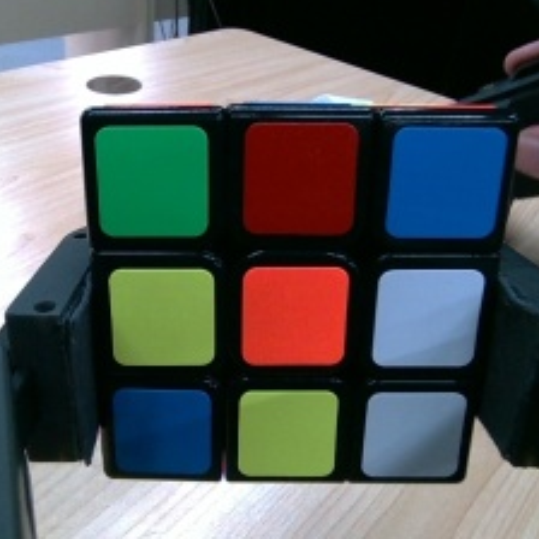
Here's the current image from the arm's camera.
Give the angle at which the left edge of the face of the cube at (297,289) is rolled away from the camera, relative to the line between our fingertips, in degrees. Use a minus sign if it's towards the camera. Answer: 2
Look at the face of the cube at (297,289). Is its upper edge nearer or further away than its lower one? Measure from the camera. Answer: nearer
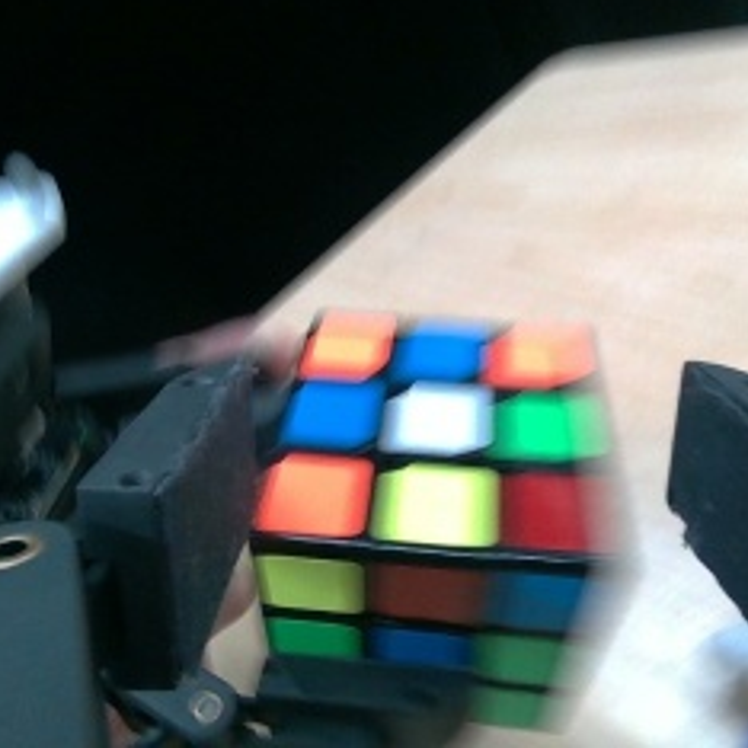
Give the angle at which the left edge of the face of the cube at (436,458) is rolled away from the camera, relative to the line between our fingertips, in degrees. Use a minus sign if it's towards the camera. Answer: -2
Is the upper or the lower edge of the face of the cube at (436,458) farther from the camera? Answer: upper
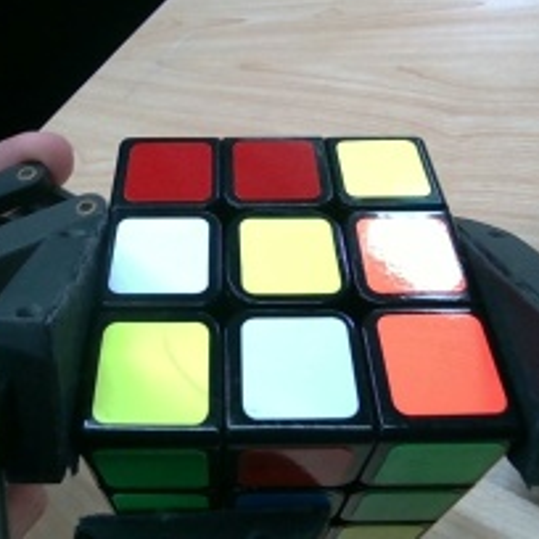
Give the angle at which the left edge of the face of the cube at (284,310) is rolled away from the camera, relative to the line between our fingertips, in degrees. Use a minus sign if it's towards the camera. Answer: 1
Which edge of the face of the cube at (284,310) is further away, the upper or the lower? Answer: upper
